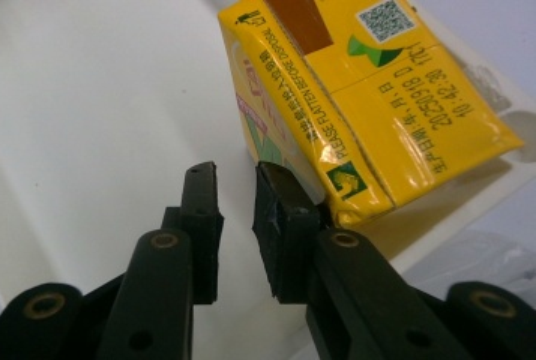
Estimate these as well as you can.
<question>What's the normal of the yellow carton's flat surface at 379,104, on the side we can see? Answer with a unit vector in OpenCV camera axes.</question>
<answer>(0.04, -0.19, -0.98)</answer>
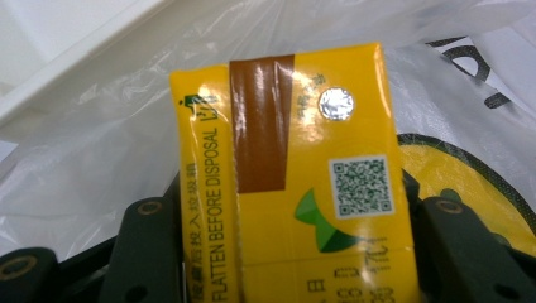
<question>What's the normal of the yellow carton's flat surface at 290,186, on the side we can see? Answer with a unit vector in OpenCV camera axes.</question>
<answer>(-0.06, -0.08, -0.99)</answer>
